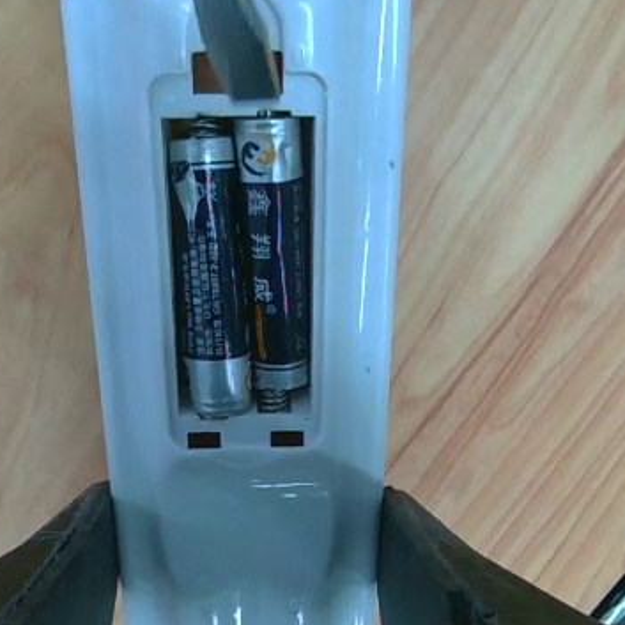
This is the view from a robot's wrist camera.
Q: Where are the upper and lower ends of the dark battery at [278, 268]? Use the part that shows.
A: [270, 115] and [286, 411]
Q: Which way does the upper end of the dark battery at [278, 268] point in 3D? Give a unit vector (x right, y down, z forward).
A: x=-0.04, y=-0.97, z=-0.24
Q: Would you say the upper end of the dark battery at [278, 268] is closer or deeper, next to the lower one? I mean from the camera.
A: Closer
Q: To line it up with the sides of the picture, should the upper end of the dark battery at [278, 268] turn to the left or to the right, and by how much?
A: Turn it 3° right
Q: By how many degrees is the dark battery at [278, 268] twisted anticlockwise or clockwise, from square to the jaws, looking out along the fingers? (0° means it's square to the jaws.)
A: 5° anticlockwise
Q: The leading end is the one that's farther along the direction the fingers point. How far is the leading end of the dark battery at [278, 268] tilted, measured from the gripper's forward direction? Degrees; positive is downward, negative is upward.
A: -60
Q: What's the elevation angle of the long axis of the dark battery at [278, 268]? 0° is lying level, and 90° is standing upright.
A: 2°
